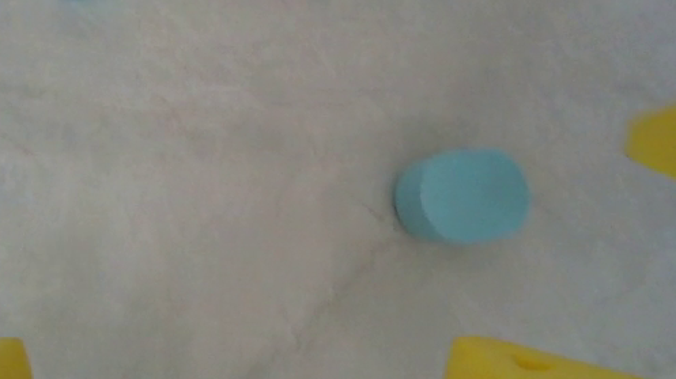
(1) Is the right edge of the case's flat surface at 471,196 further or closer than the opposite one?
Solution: Further
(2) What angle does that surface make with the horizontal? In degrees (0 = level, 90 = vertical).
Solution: 1 deg
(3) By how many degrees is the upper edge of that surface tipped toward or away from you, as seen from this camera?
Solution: 9 deg away from me
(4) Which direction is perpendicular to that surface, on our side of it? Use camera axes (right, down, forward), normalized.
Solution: (0.46, -0.13, -0.88)
